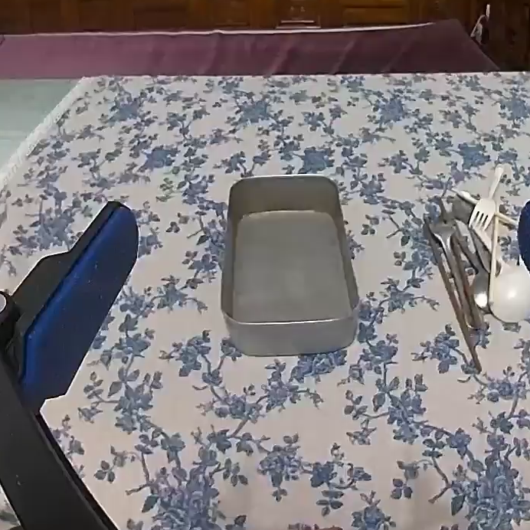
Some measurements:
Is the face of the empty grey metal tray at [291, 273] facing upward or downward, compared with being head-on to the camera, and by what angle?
upward by 40°
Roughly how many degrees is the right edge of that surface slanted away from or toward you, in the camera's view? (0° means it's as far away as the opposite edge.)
toward me by 2°
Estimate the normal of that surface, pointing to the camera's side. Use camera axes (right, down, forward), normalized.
(-0.06, -0.66, -0.75)
